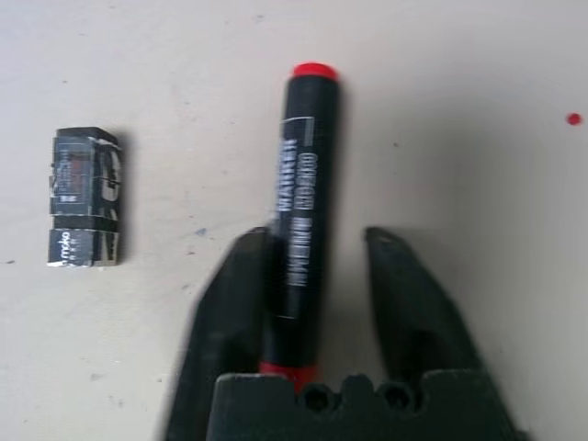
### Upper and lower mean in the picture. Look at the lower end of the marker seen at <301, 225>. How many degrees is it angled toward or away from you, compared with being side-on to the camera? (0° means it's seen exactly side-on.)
10° toward

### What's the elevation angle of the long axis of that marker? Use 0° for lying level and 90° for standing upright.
4°

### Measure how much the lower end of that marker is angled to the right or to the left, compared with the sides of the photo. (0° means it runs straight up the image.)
4° left

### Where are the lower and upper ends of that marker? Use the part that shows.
<289, 389> and <312, 62>

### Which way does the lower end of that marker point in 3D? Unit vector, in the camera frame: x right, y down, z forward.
x=-0.07, y=0.98, z=-0.16

